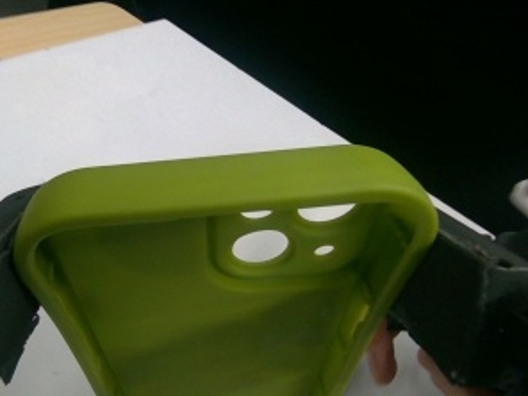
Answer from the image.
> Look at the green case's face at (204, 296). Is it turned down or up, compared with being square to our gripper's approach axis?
down
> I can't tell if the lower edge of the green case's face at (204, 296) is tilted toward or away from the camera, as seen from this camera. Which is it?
away
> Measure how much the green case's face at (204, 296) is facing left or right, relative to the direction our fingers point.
right by 4°
